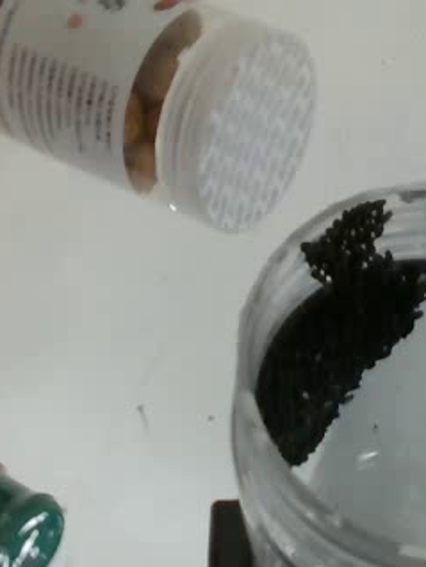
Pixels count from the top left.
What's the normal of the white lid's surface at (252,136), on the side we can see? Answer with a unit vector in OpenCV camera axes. (0.79, 0.38, -0.49)
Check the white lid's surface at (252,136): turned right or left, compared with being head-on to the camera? right
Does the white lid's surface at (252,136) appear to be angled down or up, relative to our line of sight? down
